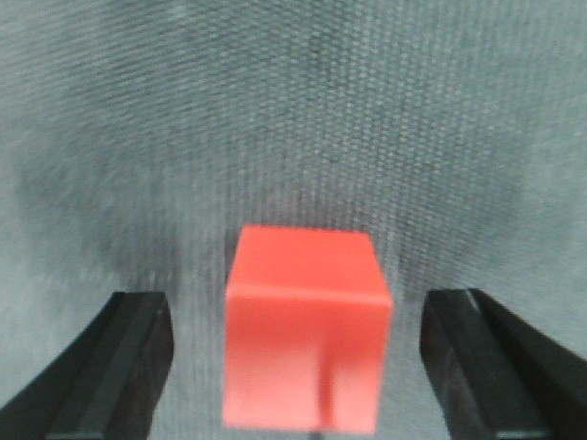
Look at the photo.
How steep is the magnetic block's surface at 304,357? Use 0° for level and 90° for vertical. 2 deg
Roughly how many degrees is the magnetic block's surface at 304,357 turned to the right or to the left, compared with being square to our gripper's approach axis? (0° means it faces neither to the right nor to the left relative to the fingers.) 2 deg left
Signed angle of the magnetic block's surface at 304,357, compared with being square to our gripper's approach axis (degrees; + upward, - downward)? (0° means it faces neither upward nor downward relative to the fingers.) 6
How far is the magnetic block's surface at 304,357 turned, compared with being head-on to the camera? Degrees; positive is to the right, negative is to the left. 0
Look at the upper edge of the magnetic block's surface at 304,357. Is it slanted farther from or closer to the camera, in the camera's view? closer
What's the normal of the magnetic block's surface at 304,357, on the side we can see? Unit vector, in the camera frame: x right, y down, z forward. x=-0.01, y=0.32, z=-0.95
